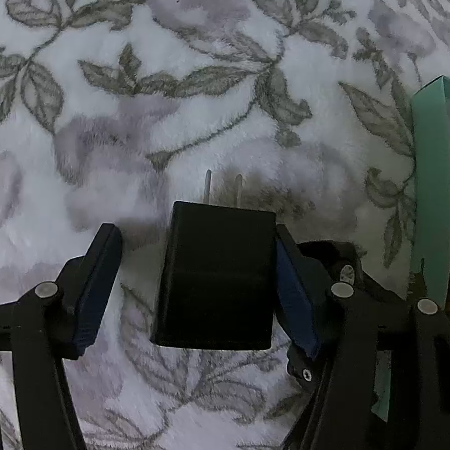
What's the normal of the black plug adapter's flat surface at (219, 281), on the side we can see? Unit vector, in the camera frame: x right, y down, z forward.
x=0.24, y=-0.14, z=-0.96
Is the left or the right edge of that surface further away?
Right
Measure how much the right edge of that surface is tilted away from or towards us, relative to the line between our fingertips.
Away by 7°
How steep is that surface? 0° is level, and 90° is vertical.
5°
